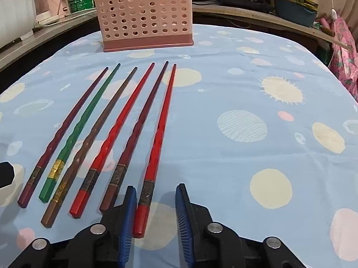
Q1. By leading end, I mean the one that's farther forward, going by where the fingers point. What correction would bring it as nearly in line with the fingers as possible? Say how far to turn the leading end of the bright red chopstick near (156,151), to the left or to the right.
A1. turn it 11° to the left

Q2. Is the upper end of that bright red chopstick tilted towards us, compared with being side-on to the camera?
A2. no

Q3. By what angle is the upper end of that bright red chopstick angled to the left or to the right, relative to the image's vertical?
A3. 12° to the right

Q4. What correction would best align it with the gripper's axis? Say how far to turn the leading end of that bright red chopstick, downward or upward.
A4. turn it 32° downward

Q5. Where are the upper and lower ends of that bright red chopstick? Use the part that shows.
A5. (175,64) and (137,237)

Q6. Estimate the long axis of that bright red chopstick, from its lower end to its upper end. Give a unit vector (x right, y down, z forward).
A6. [0.08, -0.69, 0.72]

